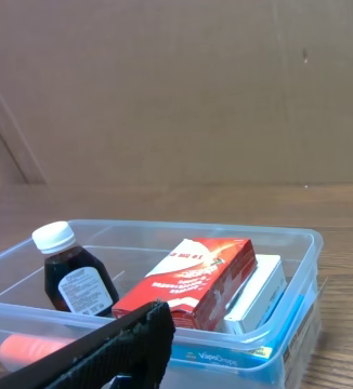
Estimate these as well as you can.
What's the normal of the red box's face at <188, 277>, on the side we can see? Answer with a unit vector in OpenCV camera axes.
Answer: x=-0.37, y=-0.87, z=-0.33
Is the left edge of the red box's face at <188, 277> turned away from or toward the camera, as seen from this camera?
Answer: away
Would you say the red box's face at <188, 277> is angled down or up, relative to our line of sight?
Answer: up
